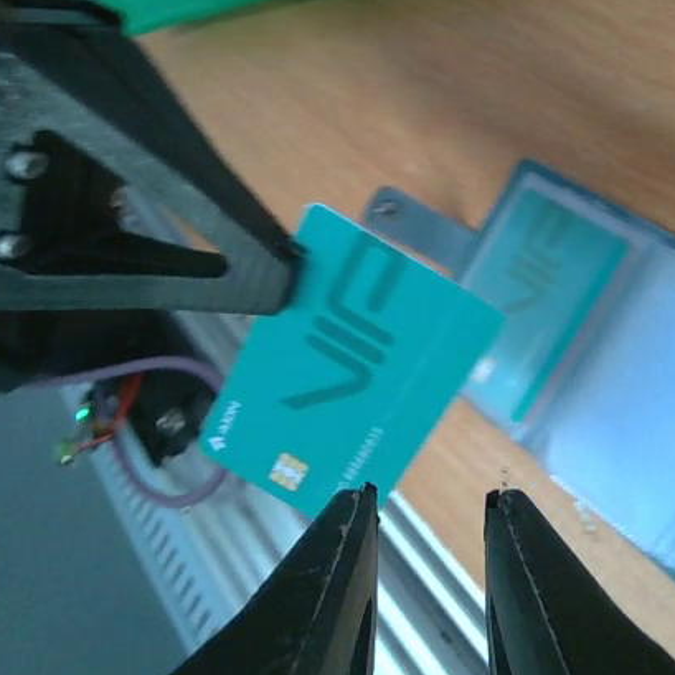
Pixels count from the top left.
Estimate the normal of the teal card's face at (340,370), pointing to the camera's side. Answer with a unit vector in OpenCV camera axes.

[-0.29, 0.38, -0.88]

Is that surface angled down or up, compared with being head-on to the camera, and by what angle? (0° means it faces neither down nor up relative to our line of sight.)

26 deg down

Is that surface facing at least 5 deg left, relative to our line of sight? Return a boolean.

true

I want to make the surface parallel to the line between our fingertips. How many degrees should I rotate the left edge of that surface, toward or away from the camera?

turn it 9 deg toward the camera

